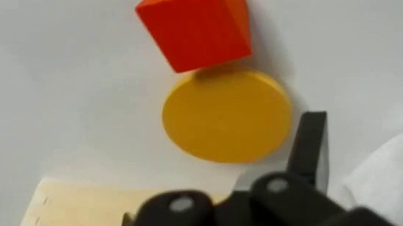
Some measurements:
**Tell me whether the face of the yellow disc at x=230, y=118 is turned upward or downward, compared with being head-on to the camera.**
Downward.

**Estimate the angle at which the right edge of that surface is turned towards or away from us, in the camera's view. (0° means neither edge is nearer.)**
4 deg towards us.

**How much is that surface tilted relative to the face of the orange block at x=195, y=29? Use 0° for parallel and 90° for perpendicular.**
1 deg.

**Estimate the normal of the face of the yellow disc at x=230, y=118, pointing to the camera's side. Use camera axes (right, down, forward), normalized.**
[-0.09, 0.65, -0.75]

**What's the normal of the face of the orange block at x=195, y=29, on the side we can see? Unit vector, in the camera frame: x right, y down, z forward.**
[-0.10, 0.65, -0.75]

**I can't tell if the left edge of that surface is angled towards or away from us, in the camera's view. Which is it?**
Away from us.

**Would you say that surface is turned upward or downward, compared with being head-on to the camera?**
Downward.

